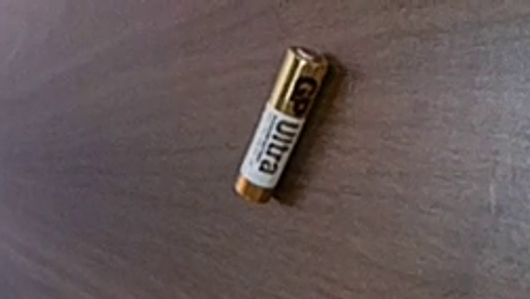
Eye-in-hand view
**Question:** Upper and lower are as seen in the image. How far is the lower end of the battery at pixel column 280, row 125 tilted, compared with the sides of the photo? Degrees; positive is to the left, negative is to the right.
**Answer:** 24

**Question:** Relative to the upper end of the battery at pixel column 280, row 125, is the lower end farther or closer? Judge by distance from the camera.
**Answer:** Farther

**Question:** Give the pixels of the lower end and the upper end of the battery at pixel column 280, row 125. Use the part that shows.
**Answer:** column 247, row 199 and column 313, row 51

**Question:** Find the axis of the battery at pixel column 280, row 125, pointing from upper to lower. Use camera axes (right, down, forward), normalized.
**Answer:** [-0.38, 0.84, 0.39]

